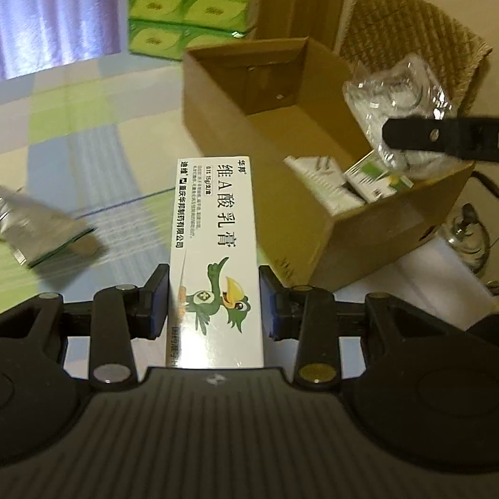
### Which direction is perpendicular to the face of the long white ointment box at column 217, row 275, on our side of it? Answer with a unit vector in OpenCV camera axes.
x=0.04, y=-0.47, z=-0.88

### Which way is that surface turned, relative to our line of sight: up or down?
Up.

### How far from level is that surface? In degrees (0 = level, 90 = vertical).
10°.

